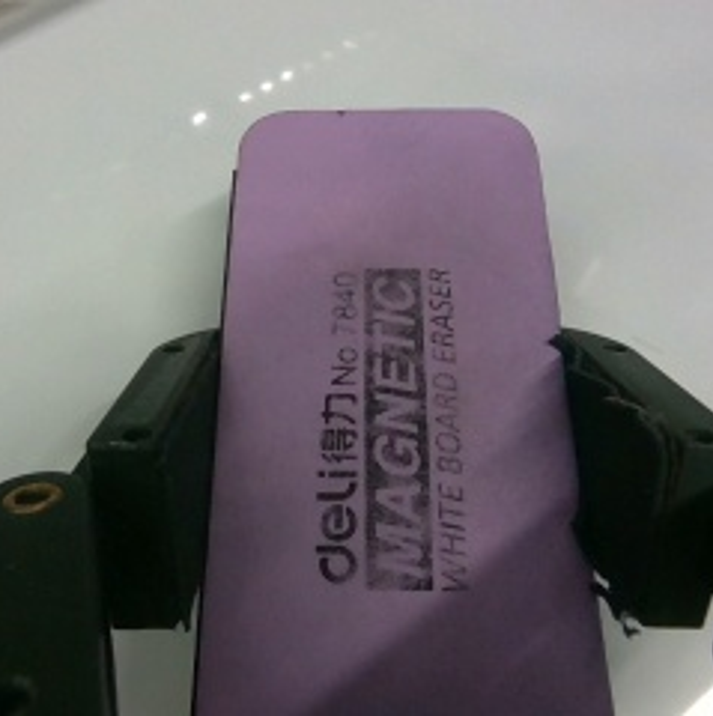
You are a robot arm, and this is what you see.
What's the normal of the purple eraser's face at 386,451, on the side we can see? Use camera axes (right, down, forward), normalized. (0.02, -0.36, -0.93)
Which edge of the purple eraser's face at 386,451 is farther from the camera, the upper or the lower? The upper edge.
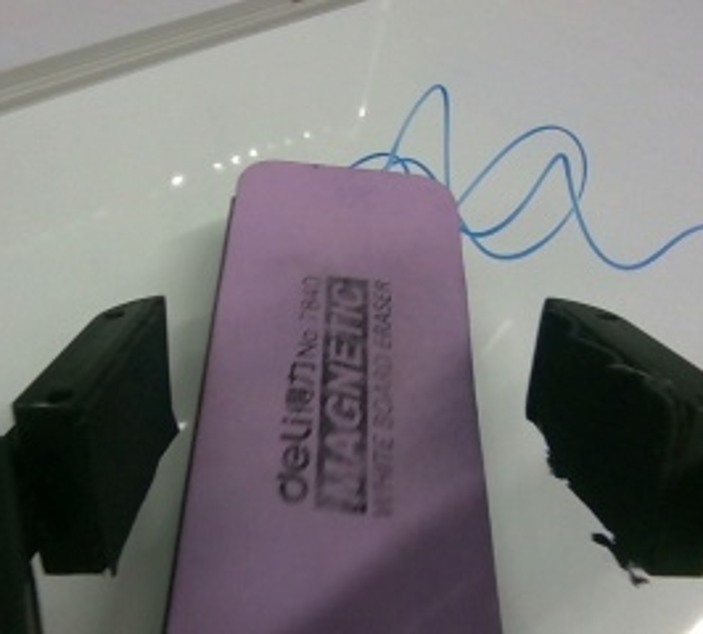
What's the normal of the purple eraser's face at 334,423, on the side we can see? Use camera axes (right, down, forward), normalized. (0.15, -0.53, -0.83)
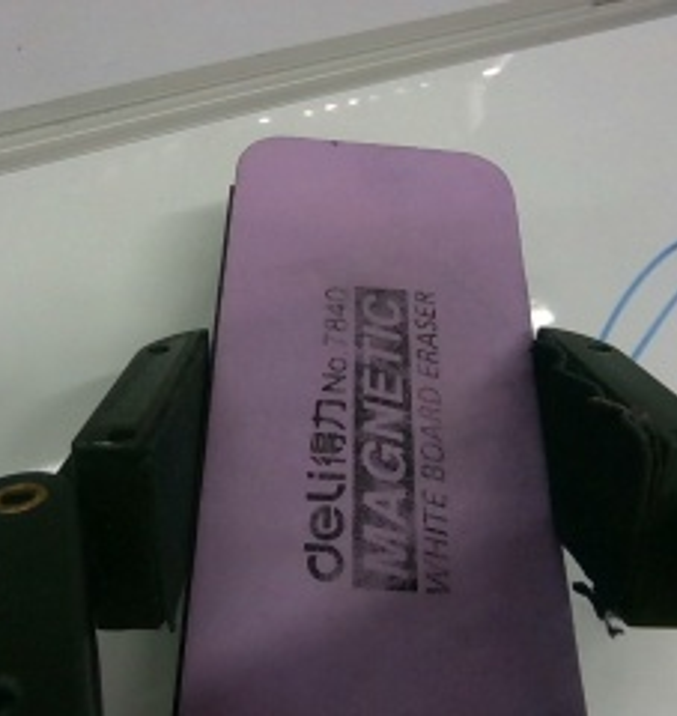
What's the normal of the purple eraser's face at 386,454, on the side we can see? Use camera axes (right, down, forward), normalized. (0.10, -0.44, -0.89)
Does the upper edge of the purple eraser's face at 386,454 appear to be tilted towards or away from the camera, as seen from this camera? Away from the camera.
